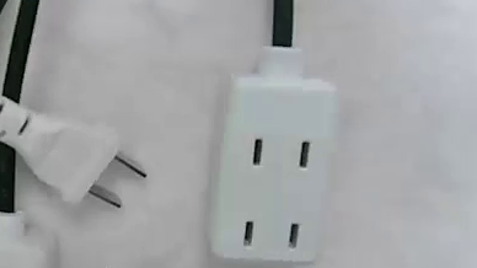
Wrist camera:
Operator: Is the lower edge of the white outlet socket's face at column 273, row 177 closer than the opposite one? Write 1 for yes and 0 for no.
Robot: 0
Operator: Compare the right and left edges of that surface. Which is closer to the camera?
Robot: Left.
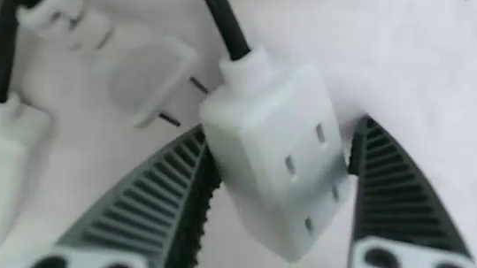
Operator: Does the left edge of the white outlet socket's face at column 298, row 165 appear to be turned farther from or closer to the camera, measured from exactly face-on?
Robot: Closer.
